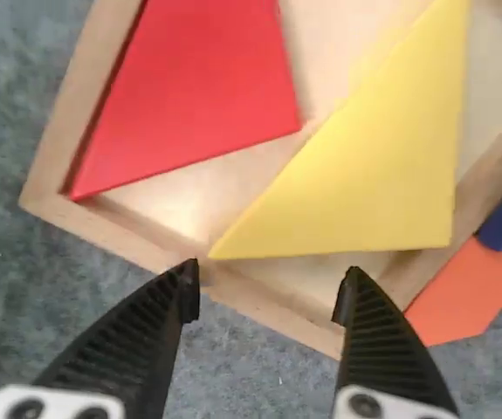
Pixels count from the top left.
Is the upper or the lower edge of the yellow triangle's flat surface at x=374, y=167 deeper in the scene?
the lower edge
